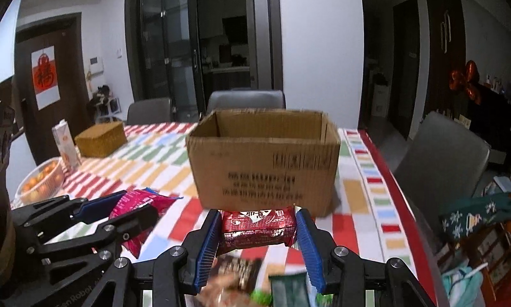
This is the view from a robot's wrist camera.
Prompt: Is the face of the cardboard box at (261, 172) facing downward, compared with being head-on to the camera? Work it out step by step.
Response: Normal (right, down, forward): (-0.18, 0.50, -0.85)
Result: yep

